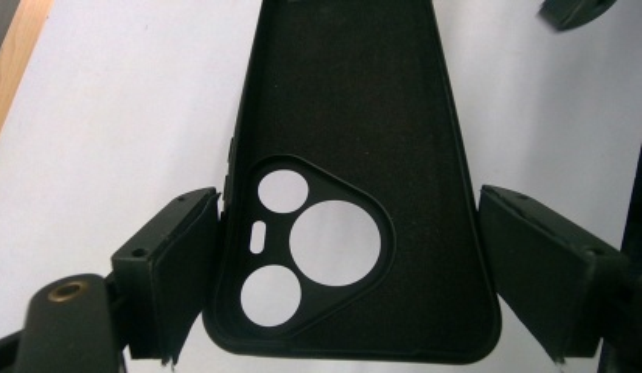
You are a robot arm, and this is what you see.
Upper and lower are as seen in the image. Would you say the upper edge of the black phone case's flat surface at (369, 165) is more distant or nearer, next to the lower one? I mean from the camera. More distant.
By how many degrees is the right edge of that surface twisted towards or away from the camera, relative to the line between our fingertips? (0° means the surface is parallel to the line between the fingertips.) 6° towards the camera.
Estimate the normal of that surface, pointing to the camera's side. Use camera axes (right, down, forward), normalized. x=-0.08, y=-0.47, z=-0.88
